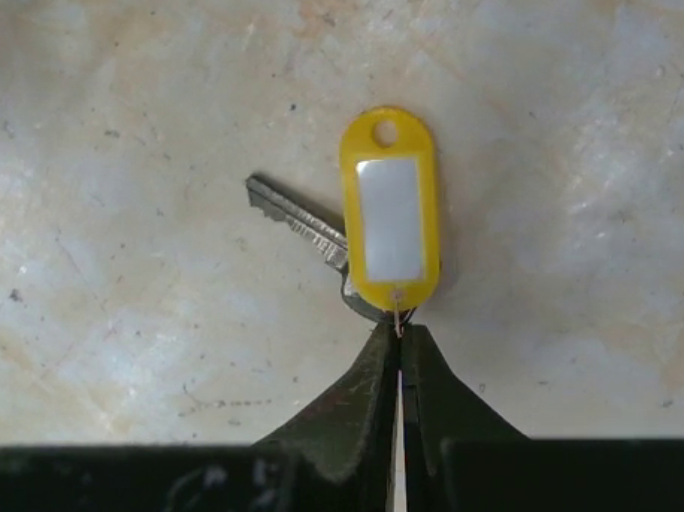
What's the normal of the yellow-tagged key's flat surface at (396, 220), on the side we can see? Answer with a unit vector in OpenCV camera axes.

(-0.14, 0.32, -0.94)

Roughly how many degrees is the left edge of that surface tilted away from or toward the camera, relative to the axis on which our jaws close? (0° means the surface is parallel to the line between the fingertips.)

away from the camera by 2°

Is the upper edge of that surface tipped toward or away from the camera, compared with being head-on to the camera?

toward the camera

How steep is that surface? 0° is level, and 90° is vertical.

9°

